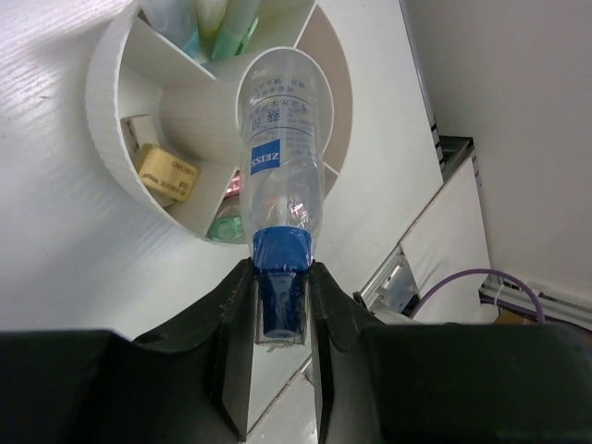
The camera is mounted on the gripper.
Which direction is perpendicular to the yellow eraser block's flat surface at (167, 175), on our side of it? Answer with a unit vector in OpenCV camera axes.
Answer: (0.63, 0.20, -0.75)
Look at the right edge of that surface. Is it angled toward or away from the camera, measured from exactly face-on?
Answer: away
